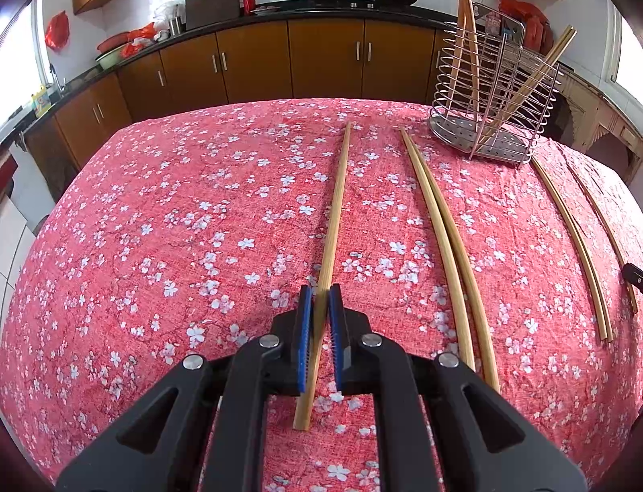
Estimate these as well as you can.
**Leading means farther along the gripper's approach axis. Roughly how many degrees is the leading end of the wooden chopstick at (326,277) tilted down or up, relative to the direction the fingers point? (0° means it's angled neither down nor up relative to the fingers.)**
Up by 36°

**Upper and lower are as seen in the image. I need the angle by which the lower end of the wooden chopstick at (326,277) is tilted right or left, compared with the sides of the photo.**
Left by 9°

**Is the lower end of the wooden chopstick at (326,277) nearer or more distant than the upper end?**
Nearer

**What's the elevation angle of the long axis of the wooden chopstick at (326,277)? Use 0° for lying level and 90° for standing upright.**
0°

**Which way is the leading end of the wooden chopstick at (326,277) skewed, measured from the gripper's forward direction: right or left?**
Right

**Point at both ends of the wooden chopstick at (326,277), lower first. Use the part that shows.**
(301,430) and (347,121)

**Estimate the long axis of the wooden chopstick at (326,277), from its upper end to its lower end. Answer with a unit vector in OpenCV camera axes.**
(-0.14, 0.81, -0.57)

